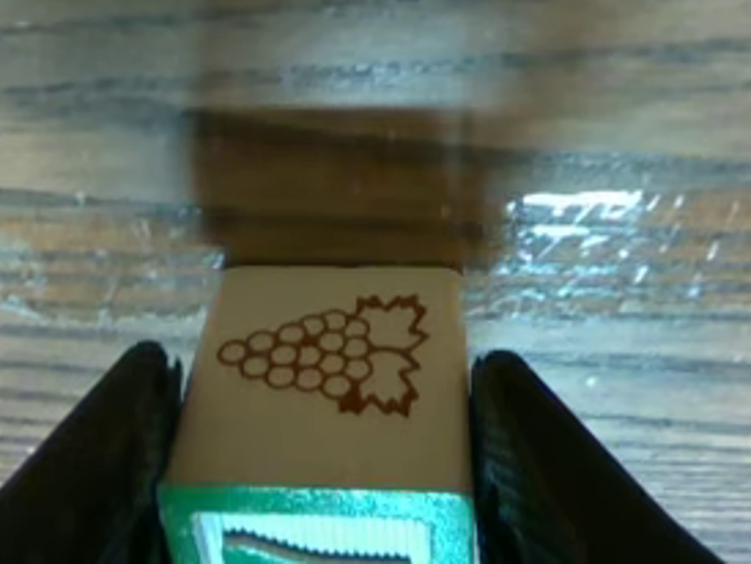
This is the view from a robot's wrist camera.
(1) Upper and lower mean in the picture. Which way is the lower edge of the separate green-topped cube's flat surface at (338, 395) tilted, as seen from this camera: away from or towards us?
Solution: towards
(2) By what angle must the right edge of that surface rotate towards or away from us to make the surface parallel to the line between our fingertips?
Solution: turn it away from us by 2 deg
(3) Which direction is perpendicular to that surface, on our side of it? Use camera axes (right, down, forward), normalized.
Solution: x=-0.02, y=-0.72, z=-0.69
